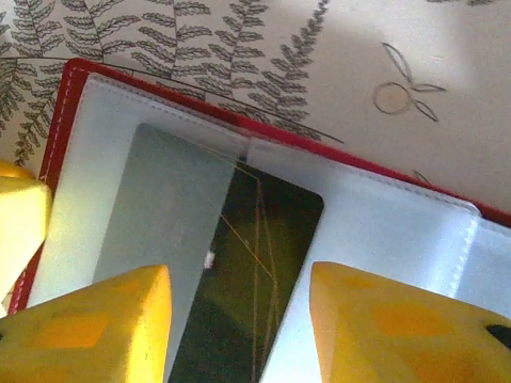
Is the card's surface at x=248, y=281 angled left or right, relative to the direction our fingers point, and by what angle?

24° left

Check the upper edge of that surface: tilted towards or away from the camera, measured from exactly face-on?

Towards the camera

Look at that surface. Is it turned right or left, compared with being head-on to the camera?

Left

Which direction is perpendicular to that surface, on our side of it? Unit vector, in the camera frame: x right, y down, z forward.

(-0.34, 0.17, -0.93)

